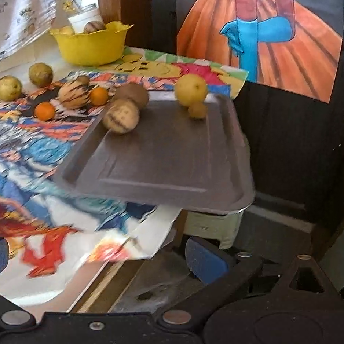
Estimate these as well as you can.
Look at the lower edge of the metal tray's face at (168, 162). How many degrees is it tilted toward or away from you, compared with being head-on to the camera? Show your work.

Normal (right, down, forward): (0.05, -0.81, -0.59)
Result: toward by 56°

